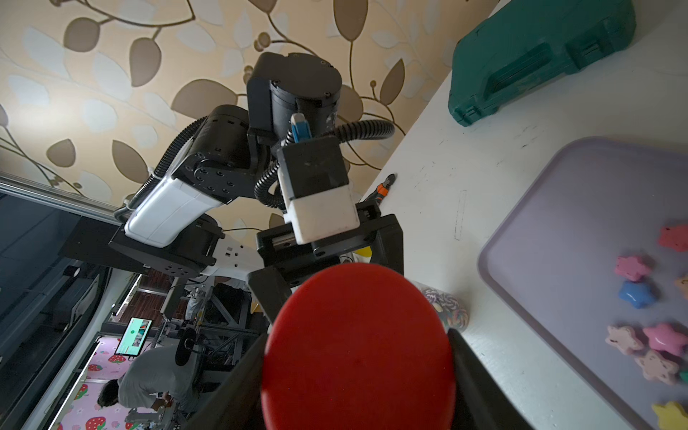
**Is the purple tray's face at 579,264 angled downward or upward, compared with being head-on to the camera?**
up

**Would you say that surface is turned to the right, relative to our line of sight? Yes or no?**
no

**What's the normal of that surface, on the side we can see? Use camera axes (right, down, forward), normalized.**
[-0.83, -0.35, -0.44]

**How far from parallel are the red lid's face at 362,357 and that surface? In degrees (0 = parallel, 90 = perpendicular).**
53°

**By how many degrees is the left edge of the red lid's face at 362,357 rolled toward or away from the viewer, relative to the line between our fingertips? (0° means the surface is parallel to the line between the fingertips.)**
3° away

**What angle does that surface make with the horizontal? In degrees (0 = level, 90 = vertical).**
53°

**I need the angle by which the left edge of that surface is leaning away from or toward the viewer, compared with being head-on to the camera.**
0°

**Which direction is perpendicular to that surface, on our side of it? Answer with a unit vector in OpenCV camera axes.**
[-0.07, -0.44, -0.89]

